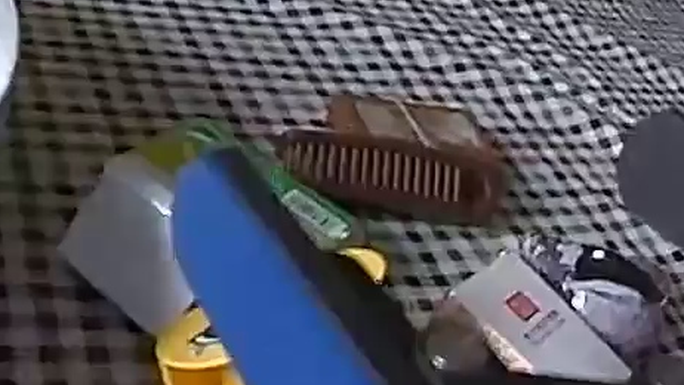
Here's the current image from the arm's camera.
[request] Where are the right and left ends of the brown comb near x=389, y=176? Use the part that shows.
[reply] x=504, y=198 and x=274, y=151
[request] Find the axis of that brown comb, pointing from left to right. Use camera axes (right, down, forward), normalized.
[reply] (0.91, 0.21, 0.37)
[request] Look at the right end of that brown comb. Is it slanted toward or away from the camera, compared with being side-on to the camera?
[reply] away from the camera
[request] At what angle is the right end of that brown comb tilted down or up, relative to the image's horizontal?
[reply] down by 11 degrees
